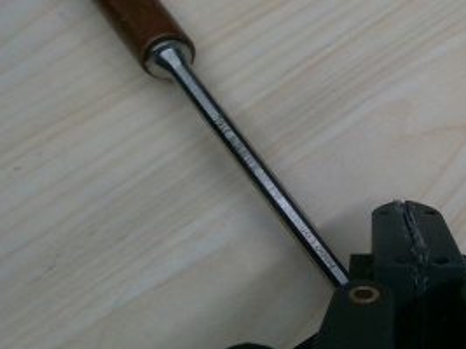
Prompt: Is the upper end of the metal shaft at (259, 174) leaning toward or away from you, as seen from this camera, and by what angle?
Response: 22 degrees away

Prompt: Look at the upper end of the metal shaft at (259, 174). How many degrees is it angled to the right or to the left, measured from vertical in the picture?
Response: 38 degrees left

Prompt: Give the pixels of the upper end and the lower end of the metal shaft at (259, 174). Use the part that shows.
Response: (158, 43) and (343, 283)

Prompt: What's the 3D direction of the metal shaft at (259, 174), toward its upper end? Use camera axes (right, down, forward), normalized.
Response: x=-0.54, y=-0.76, z=0.37

